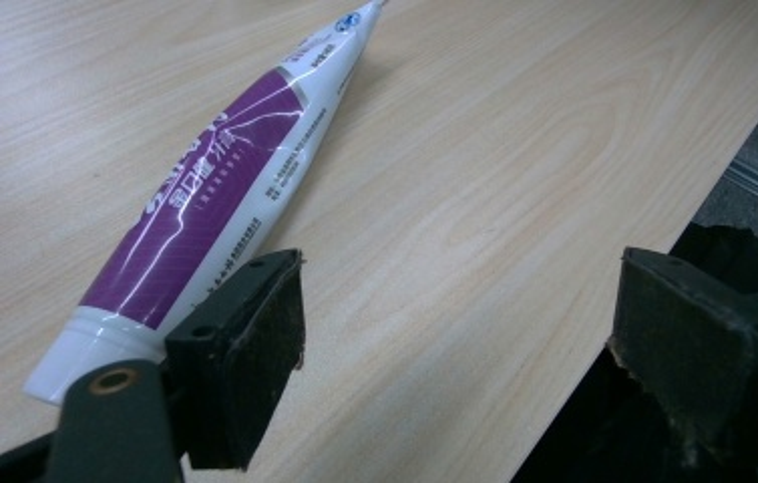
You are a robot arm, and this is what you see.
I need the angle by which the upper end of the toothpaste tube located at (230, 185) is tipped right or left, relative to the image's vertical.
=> 39° right.
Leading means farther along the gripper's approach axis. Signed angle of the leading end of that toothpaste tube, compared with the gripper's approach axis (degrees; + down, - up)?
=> -38
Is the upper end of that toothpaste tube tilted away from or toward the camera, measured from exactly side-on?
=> Away from the camera.
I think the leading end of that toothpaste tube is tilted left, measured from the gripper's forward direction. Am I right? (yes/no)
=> No.
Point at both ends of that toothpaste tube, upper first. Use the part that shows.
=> (378, 0) and (55, 405)
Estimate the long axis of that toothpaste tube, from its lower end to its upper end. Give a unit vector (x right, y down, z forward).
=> (0.39, -0.78, 0.49)
